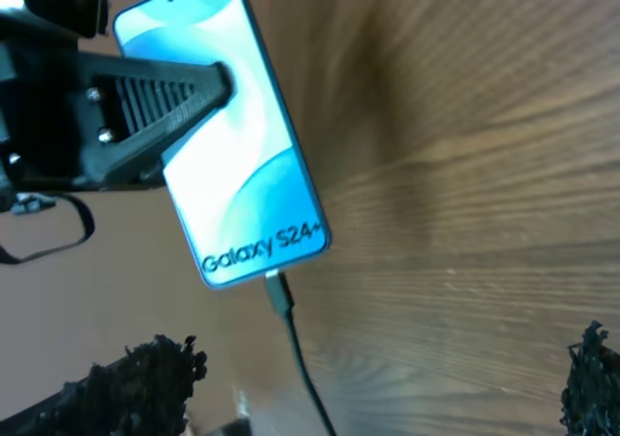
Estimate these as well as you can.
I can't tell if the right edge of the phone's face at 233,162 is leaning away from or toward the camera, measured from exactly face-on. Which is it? Toward.
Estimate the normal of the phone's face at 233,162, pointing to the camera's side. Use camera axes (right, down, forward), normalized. (-0.31, 0.07, -0.95)
